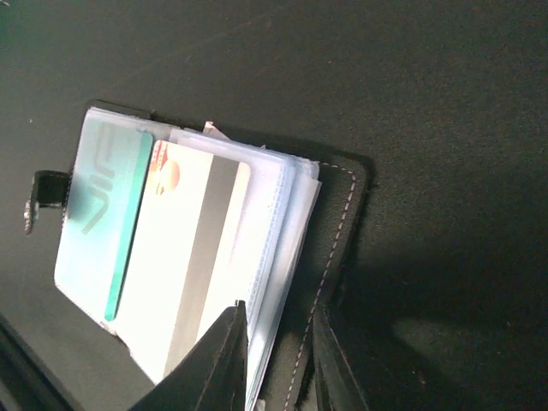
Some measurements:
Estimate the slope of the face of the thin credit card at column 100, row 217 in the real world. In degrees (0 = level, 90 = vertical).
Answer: 1°.
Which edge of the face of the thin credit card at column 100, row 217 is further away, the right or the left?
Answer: The left edge.
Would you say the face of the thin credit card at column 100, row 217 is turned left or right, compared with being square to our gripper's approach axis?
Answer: Left.
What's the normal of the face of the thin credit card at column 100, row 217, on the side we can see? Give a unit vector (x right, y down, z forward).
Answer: [-0.54, -0.06, -0.84]
